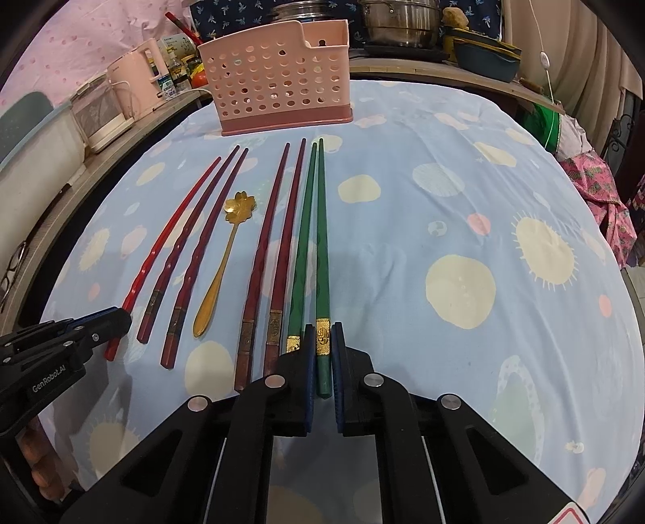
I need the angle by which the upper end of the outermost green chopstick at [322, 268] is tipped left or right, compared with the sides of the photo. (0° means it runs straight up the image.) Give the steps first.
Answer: Ends: upper [321, 138]; lower [324, 398]
Result: Left by 1°.
